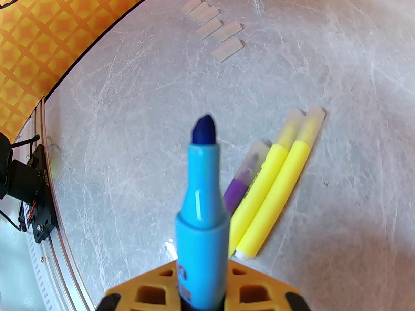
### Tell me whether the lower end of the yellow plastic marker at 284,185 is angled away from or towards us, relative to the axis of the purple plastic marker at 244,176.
away

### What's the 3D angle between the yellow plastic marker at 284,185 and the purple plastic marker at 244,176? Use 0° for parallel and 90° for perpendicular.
10 deg

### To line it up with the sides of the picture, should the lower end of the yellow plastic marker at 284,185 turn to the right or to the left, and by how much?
turn it right by 27 deg

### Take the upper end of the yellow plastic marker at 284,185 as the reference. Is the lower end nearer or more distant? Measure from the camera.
nearer

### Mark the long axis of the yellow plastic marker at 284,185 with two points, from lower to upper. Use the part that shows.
240,259 and 319,106

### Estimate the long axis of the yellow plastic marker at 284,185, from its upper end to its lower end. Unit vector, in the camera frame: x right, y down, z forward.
x=-0.52, y=0.84, z=-0.18

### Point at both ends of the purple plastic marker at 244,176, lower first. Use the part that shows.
224,210 and 263,142

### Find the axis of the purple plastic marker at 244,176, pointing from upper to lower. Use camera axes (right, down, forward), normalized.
x=-0.52, y=0.78, z=-0.34

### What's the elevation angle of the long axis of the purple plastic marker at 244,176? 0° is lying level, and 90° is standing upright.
11 deg

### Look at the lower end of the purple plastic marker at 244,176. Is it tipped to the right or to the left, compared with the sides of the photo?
left

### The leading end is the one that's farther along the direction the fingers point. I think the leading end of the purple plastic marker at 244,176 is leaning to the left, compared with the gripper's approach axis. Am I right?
no

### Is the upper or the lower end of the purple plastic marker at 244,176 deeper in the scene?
upper

